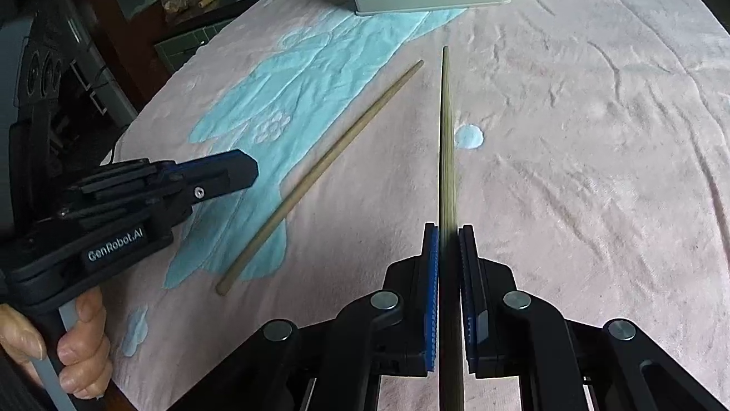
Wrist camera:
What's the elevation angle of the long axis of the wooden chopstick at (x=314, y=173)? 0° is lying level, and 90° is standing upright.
1 degree
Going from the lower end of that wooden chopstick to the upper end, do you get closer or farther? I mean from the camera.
Farther
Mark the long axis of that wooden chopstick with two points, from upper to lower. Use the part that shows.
(x=422, y=60) and (x=217, y=293)
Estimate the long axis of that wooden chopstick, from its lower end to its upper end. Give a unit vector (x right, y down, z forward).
x=0.60, y=-0.75, z=0.27
